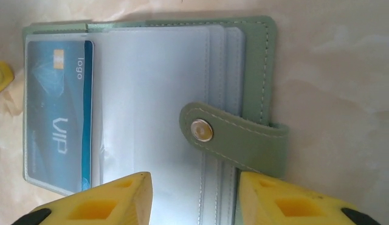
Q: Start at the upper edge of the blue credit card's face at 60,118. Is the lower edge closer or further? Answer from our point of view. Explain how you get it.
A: Normal (right, down, forward): [-0.42, 0.16, -0.89]
Result: Further
